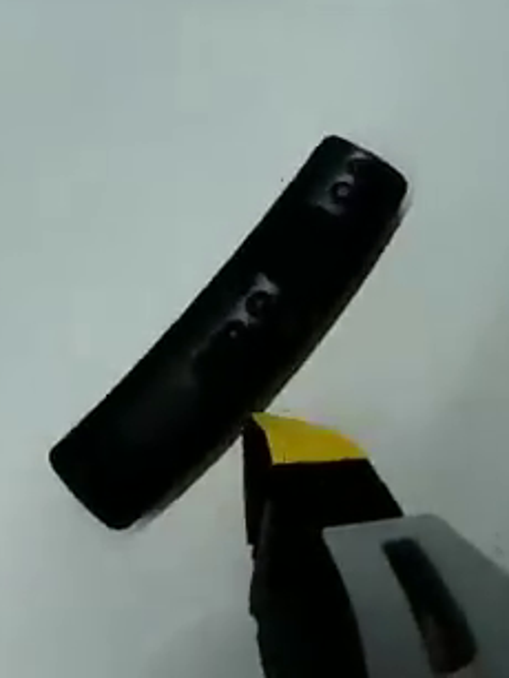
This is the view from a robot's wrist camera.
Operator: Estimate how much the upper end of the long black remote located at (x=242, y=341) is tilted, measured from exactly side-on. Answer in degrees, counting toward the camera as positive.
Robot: -5
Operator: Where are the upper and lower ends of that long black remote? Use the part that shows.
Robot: (x=377, y=154) and (x=80, y=504)
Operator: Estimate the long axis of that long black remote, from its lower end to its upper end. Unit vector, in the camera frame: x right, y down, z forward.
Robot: x=0.63, y=-0.77, z=0.09
